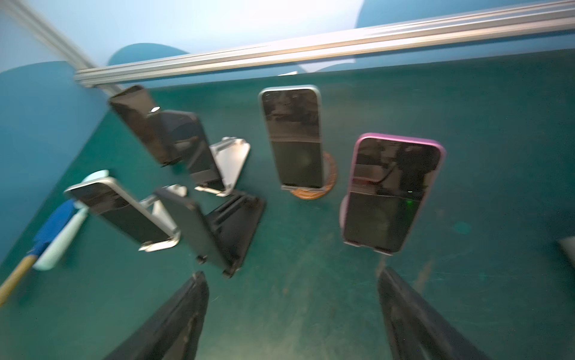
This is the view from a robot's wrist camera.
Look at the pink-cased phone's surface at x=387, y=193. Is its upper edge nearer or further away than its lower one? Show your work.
Normal (right, down, forward): x=-0.33, y=0.61, z=-0.72
Result: Nearer.
